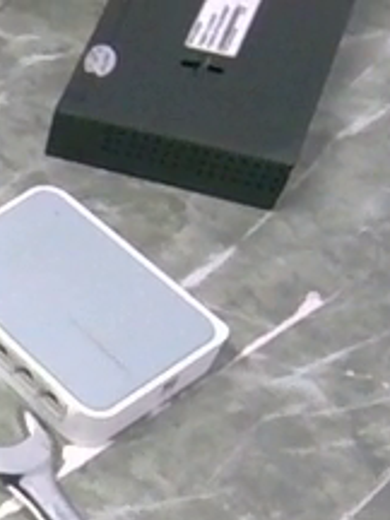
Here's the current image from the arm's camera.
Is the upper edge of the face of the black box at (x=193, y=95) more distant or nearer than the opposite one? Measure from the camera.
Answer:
more distant
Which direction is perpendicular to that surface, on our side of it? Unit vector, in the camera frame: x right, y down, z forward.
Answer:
x=0.25, y=-0.64, z=-0.73
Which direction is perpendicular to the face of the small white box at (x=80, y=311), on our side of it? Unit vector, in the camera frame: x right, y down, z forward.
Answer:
x=0.25, y=-0.63, z=-0.73
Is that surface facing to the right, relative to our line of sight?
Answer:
yes
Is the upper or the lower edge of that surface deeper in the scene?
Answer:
upper
